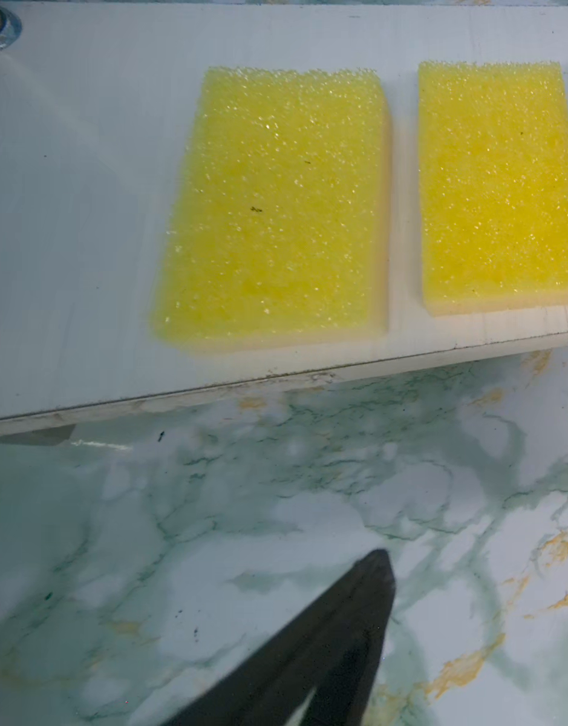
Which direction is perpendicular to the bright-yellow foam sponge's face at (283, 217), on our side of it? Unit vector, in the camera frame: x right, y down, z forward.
x=-0.44, y=-0.29, z=-0.85
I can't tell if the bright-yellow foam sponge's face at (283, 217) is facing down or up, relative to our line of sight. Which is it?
up
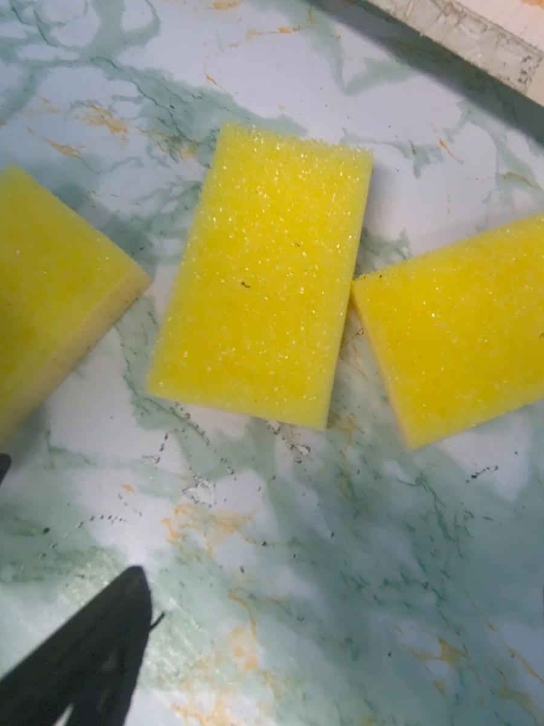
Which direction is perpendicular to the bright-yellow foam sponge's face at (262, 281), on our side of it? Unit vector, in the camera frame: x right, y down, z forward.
x=-0.13, y=-0.26, z=-0.96
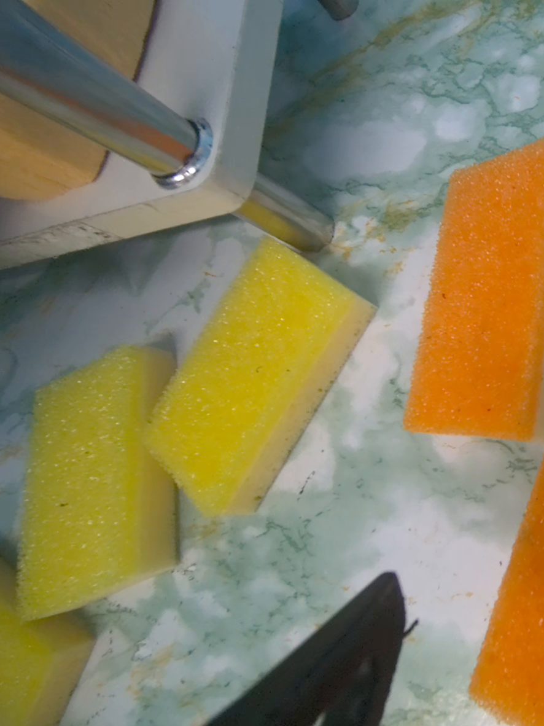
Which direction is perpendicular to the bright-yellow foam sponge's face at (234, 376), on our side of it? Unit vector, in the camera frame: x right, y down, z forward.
x=-0.78, y=-0.20, z=-0.60
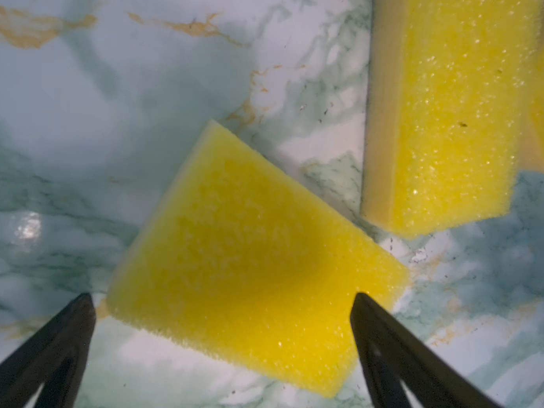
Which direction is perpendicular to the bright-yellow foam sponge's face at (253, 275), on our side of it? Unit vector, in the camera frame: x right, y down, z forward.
x=0.46, y=0.33, z=-0.82
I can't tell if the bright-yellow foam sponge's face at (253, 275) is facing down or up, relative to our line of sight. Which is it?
down
